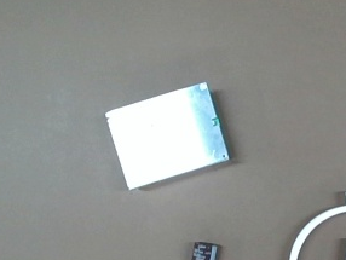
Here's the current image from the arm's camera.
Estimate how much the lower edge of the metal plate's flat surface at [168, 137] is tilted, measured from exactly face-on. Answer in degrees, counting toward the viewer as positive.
4
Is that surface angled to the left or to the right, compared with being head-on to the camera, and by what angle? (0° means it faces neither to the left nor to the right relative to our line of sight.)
Left by 11°.
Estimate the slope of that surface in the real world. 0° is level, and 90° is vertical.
1°.
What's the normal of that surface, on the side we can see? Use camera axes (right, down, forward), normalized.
[-0.19, -0.08, -0.98]
